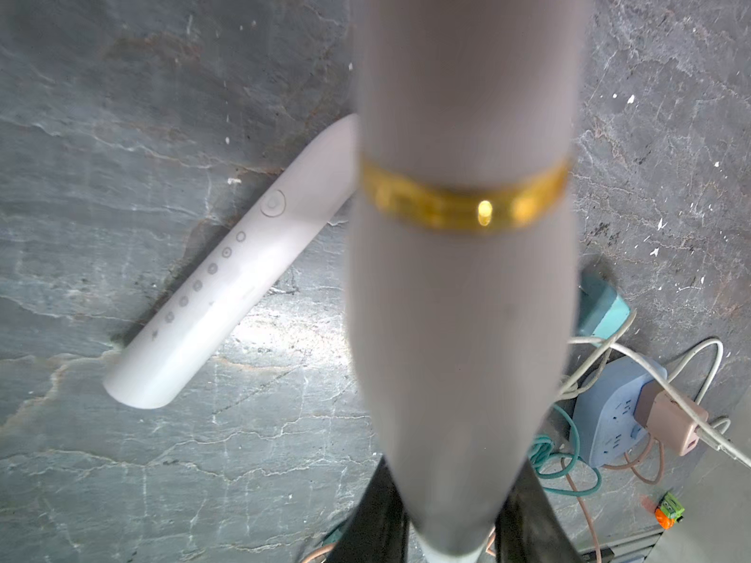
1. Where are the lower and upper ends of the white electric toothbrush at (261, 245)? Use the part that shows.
(126, 404) and (363, 124)
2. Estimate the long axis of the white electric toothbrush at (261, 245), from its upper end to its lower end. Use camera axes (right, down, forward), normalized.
[-0.64, 0.76, 0.13]
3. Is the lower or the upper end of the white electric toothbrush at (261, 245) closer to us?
Upper
